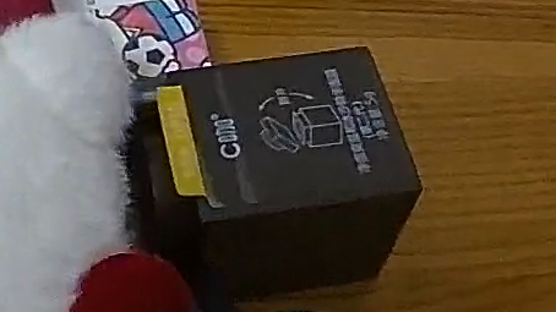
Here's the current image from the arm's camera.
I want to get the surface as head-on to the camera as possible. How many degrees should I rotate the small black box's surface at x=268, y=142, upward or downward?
Turn it down by 33 degrees.
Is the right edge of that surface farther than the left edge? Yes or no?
Yes.
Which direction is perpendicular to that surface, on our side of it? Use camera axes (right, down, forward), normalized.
x=0.18, y=-0.52, z=-0.84
